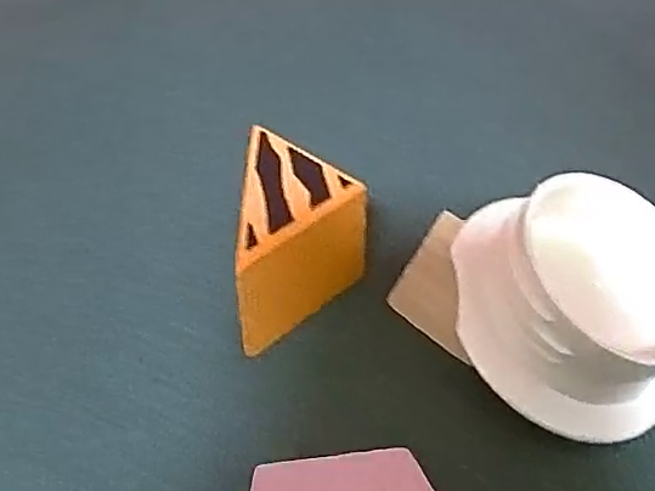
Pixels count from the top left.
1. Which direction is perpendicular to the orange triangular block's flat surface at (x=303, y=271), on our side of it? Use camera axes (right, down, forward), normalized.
(0.71, 0.47, -0.53)
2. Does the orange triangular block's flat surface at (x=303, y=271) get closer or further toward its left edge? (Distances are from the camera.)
closer
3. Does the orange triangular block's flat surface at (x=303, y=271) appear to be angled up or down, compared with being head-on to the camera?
down
